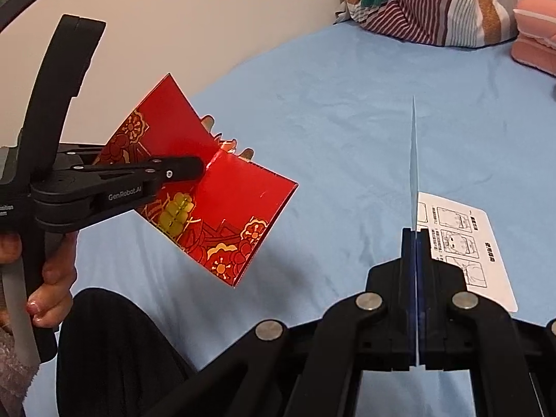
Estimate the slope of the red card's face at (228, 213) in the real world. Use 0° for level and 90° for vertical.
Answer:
13°
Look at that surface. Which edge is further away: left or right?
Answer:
left
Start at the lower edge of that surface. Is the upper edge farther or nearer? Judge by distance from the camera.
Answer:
farther
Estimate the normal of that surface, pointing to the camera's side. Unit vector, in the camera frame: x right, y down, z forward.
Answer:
x=-0.40, y=-0.43, z=-0.81
